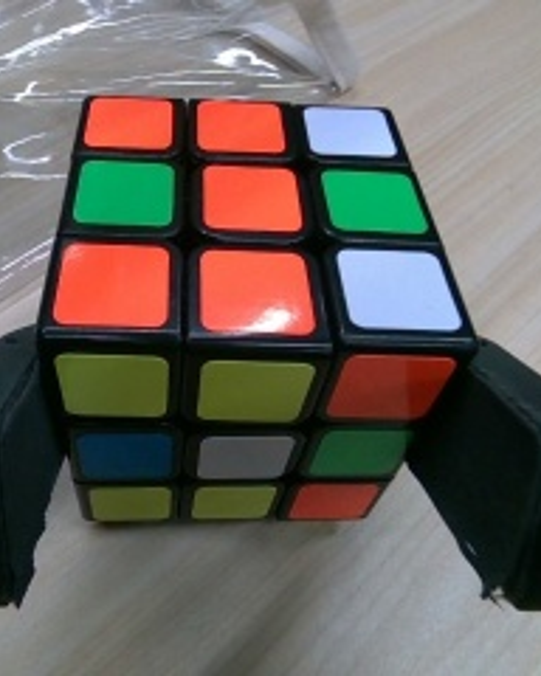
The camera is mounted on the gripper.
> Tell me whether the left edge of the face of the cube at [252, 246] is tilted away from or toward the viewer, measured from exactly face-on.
toward the viewer
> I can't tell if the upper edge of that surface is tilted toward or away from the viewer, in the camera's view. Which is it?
away from the viewer
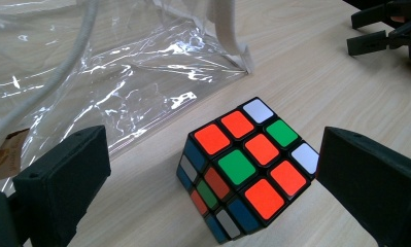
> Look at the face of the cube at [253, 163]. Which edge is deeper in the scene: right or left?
the right edge
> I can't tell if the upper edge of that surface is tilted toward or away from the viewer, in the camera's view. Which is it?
away from the viewer
